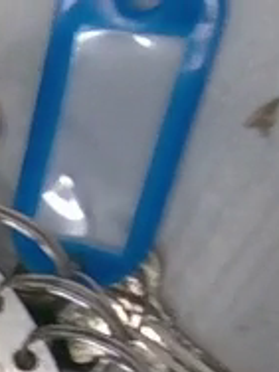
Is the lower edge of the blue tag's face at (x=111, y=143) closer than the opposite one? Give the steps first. Normal (right, down, forward): (-0.29, 0.21, -0.93)
Result: no
